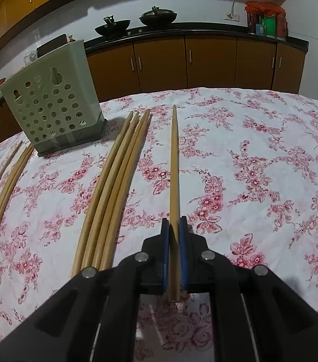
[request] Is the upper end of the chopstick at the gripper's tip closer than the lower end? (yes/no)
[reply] No.
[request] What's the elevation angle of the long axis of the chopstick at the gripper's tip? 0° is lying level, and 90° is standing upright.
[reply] 0°.
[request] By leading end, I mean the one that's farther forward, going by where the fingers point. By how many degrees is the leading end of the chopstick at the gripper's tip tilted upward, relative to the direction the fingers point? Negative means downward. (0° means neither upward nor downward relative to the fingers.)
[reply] 35
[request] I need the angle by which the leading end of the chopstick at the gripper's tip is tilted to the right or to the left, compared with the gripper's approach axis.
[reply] 0°.
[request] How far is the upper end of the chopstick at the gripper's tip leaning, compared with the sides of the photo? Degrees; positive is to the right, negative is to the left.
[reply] 0
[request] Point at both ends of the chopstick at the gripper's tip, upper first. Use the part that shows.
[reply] <174, 105> and <174, 301>
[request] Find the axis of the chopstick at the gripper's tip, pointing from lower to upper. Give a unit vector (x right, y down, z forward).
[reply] [0.06, -0.76, 0.64]
